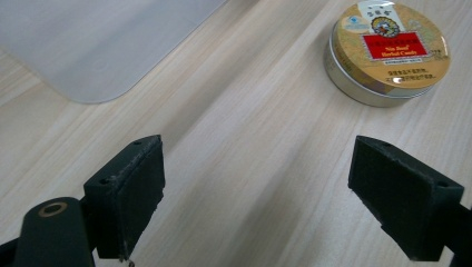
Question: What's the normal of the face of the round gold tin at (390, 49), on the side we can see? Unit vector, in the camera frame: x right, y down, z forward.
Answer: (0.05, -0.39, -0.92)

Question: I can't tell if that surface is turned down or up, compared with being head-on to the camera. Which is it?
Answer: up

